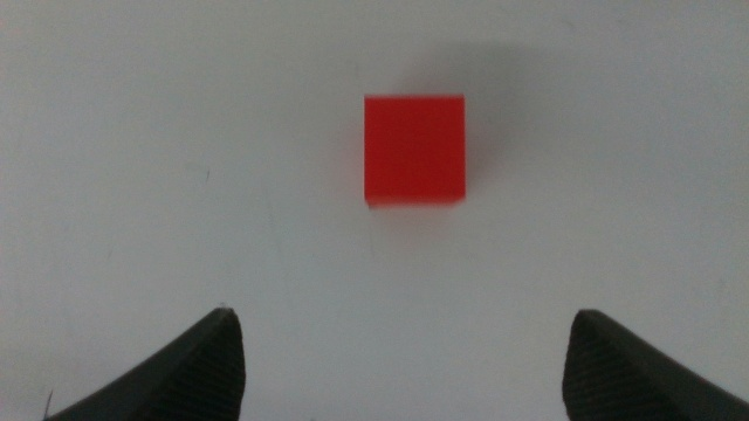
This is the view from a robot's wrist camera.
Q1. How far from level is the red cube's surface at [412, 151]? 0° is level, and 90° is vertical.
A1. 5 degrees

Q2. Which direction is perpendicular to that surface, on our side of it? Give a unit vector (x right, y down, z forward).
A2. (-0.02, 0.00, -1.00)

